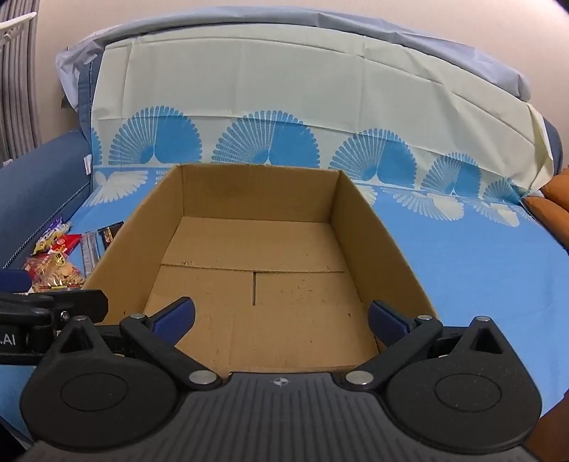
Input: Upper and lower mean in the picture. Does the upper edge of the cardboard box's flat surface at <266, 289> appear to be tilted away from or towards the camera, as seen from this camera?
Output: Away from the camera
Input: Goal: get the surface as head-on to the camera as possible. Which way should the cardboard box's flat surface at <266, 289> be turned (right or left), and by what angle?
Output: Turn it left by 2°
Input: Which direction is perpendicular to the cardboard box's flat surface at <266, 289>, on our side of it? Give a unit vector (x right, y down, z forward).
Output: (0.07, -0.83, -0.56)
